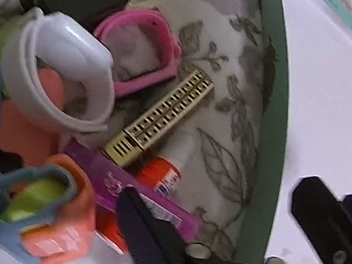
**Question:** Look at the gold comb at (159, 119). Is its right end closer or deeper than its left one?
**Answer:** deeper

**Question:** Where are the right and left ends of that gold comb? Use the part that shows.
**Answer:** (206, 73) and (110, 163)

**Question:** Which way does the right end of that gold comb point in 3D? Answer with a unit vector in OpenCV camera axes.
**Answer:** [0.63, -0.59, 0.50]

